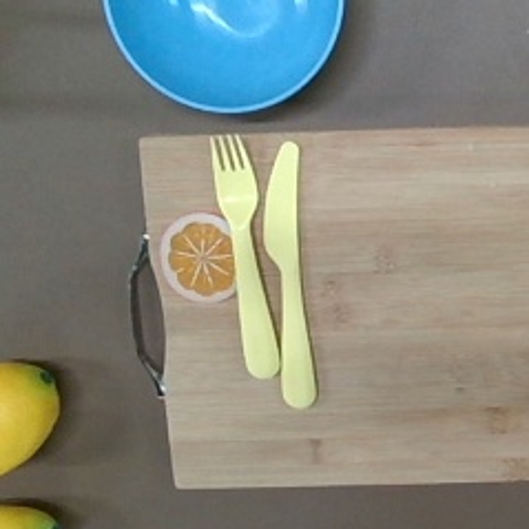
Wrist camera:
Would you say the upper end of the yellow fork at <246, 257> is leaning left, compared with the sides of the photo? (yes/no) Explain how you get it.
Ends: upper <228, 136>; lower <263, 378>
Result: Yes
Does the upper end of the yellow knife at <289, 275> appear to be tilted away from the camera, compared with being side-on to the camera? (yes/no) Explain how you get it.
Ends: upper <276, 143>; lower <301, 408>
Axis, lower to upper (right, down, forward): (-0.10, -0.98, -0.17)
Result: No
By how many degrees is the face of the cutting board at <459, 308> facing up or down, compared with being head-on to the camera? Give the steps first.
Normal (right, down, forward): (-0.23, 0.21, -0.95)
Result: 15 degrees down
